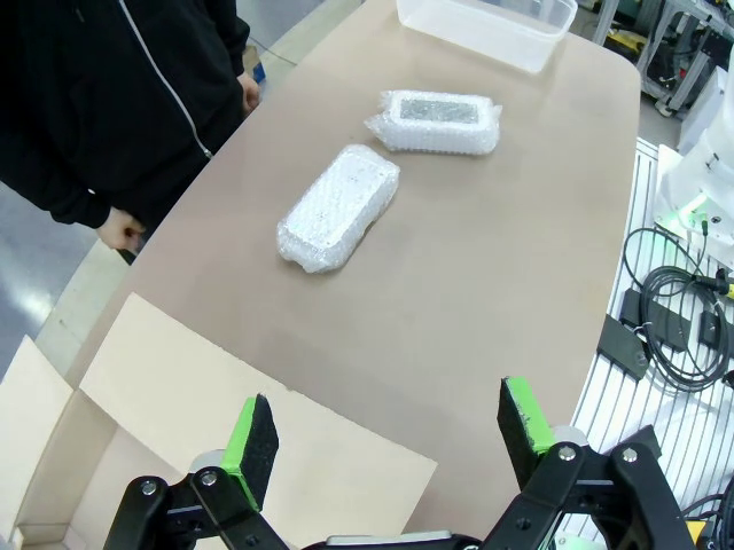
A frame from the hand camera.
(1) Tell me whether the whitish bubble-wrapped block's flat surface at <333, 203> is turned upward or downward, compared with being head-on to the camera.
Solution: up
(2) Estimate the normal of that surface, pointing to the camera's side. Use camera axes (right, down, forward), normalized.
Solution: (-0.03, -0.38, -0.92)
